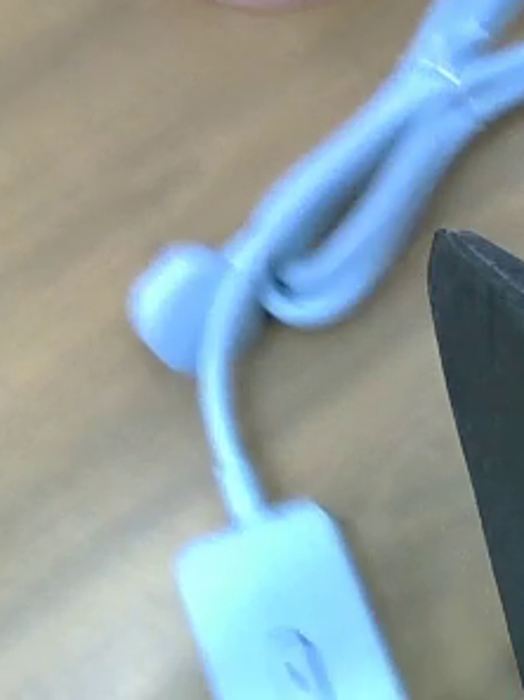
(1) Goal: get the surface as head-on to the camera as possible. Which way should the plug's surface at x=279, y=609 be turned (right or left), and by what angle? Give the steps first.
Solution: Normal (right, down, forward): x=-0.14, y=-0.29, z=-0.95
Result: Turn it right by 7 degrees
